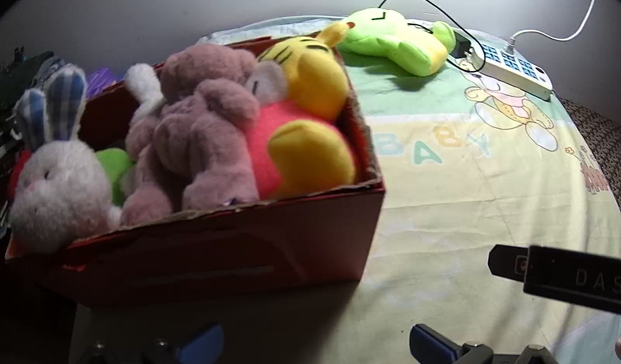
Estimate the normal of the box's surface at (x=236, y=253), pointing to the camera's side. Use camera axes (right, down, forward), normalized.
[0.12, 0.78, -0.62]
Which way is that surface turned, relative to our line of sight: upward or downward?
Down.
